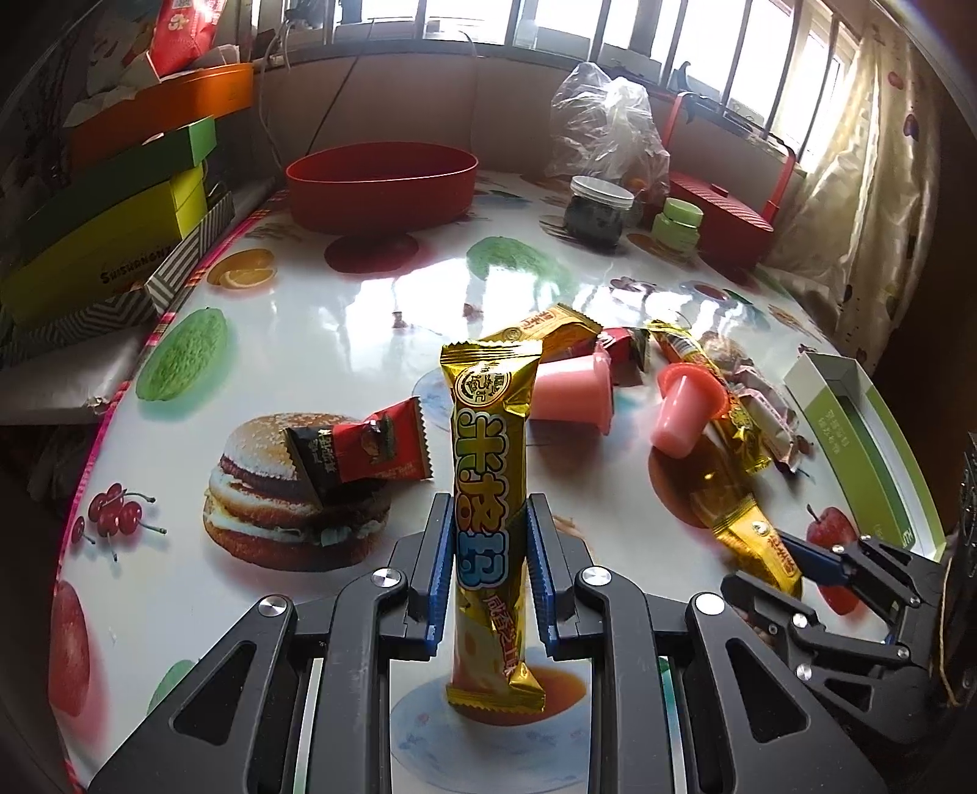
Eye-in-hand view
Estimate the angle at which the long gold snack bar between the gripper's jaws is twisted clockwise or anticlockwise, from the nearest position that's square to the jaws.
anticlockwise by 1 degree
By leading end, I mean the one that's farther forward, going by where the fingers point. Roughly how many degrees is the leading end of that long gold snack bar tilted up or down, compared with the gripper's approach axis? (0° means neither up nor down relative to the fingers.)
up by 70 degrees
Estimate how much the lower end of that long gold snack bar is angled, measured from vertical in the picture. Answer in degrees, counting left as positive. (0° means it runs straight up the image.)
-1
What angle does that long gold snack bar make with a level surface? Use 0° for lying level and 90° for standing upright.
33 degrees
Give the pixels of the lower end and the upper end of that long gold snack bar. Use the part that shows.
[492, 714] and [487, 341]
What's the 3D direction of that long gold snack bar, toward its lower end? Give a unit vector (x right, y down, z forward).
(0.01, 0.99, -0.13)
